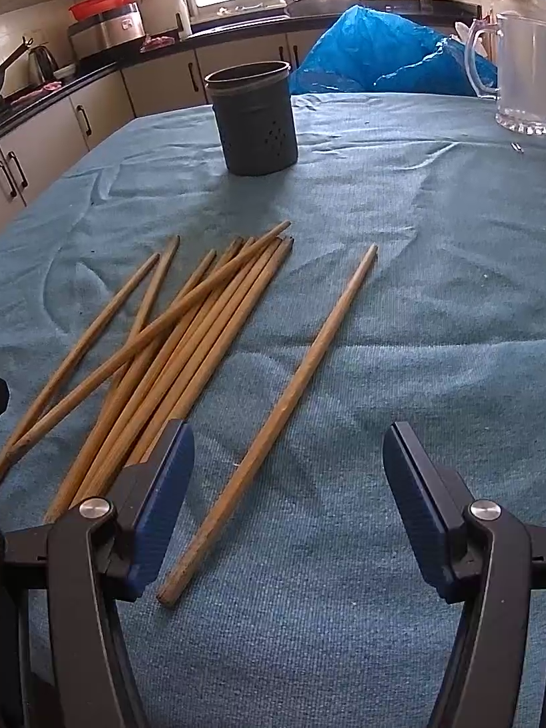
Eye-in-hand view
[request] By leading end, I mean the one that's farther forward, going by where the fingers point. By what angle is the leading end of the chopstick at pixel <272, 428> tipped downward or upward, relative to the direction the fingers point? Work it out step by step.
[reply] Ends: upper <376, 245>; lower <162, 604>
Axis, lower to upper (right, down, forward): (0.46, -0.71, 0.52)
Fingers: (0.03, -0.35, 0.94)
Result: Upward by 33°
